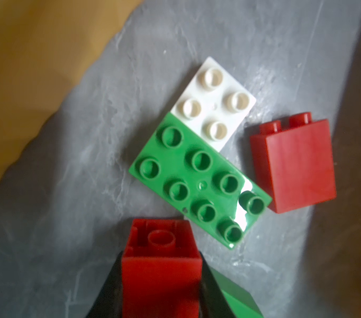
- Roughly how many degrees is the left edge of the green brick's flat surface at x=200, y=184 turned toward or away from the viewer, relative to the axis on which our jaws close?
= Toward by 4°
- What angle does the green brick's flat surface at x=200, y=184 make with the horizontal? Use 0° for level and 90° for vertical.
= 4°
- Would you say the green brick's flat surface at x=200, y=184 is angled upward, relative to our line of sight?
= No
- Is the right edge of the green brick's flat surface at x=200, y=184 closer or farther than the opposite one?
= Farther
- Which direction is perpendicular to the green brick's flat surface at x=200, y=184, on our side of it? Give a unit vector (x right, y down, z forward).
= x=0.16, y=0.09, z=-0.98
